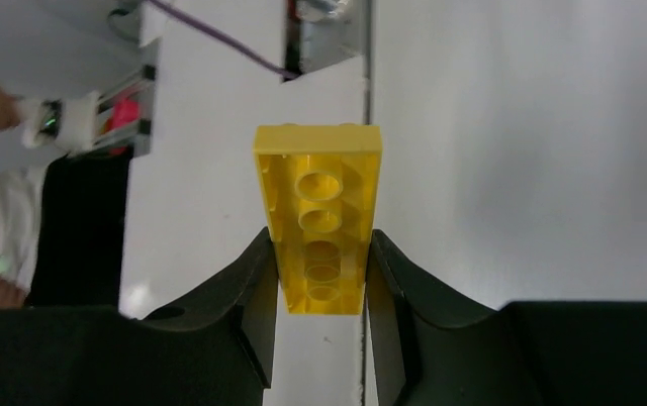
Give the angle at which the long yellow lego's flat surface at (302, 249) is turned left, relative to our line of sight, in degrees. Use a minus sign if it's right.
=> 4
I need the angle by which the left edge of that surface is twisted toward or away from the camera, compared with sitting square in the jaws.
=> 0 deg
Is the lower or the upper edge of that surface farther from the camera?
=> Lower
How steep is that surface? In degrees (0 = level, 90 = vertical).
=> 64 deg
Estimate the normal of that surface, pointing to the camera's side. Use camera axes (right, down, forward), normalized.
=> [0.00, 0.73, -0.68]
